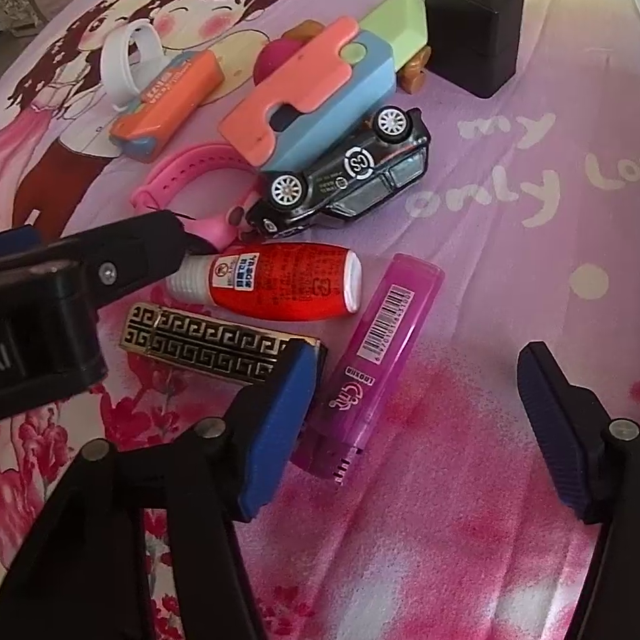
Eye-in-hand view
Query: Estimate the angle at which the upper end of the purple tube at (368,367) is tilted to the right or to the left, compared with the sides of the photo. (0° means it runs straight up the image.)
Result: To the right by 27 deg
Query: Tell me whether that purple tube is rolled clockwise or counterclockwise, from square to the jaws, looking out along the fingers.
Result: Clockwise
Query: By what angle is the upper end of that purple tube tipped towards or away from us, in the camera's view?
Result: Away from us by 4 deg
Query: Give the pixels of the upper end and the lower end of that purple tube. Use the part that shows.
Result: (422,259) and (314,475)
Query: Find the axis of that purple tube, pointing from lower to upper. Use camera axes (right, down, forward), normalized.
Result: [0.48, -0.87, 0.12]
